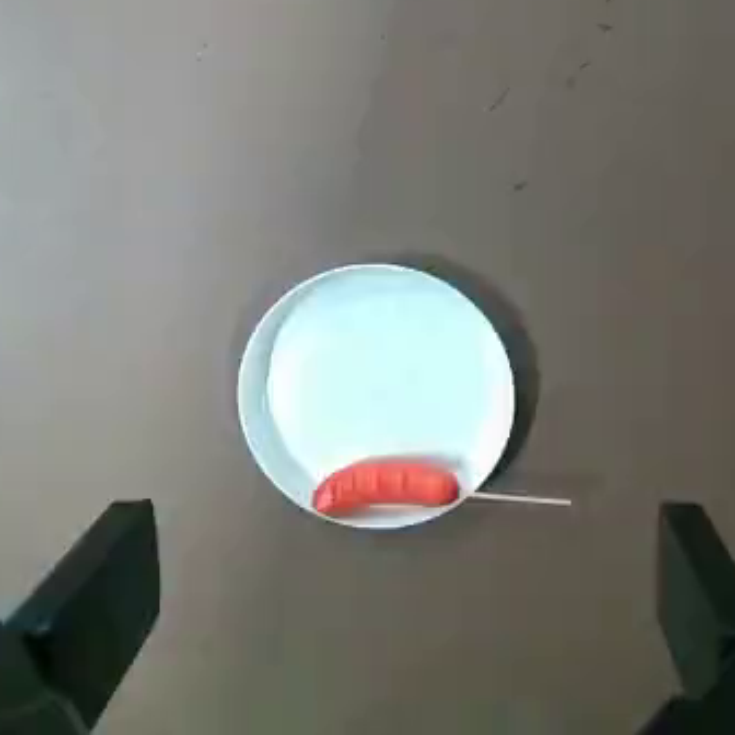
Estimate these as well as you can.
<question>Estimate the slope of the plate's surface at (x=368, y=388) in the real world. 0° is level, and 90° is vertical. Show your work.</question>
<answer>Normal (right, down, forward): x=-0.13, y=0.31, z=-0.94
Up: x=-0.12, y=0.30, z=-0.95
Result: 1 deg.</answer>
